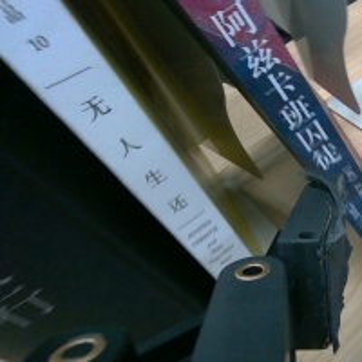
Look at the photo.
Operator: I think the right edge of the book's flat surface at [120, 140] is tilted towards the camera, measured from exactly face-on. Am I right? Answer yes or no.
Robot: no
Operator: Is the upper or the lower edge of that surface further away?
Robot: lower
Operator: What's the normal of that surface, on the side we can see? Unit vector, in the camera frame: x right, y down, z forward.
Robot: [0.38, 0.41, -0.83]
